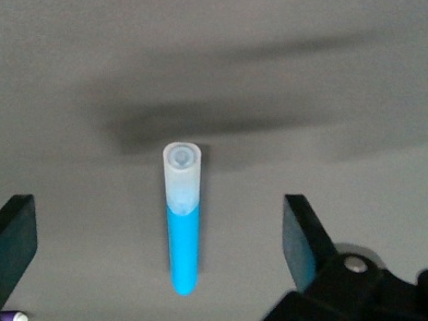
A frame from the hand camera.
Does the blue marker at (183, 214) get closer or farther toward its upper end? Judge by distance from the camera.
Closer
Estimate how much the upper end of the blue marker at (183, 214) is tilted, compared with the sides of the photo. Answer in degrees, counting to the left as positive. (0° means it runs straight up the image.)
1
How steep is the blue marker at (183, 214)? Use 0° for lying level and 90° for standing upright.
0 degrees
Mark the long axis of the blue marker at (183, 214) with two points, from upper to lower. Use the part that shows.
(182, 142) and (184, 294)
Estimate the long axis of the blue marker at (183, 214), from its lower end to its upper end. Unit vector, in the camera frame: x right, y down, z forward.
x=0.05, y=-0.59, z=-0.81
